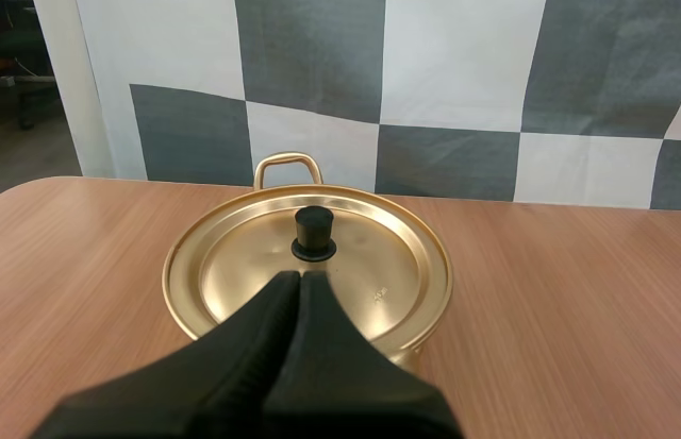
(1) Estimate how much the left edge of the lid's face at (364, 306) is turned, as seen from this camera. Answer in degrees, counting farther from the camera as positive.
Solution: -6
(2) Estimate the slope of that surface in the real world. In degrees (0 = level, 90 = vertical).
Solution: 3°
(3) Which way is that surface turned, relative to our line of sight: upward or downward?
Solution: Up
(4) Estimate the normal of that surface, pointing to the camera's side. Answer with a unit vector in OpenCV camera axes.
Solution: (0.05, -0.86, -0.52)
